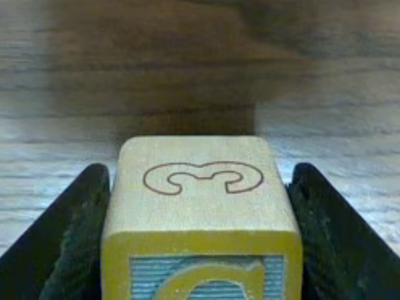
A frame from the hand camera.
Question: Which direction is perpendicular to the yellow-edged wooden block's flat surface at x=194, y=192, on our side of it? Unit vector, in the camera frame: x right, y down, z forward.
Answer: [0.01, -0.89, -0.45]

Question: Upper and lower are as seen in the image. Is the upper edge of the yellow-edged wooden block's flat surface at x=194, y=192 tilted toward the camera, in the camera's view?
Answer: no

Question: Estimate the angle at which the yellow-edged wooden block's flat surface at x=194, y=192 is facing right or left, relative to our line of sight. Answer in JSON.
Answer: {"direction": "right", "degrees": 1}

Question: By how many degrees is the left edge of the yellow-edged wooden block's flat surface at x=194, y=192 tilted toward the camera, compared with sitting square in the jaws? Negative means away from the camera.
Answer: 0

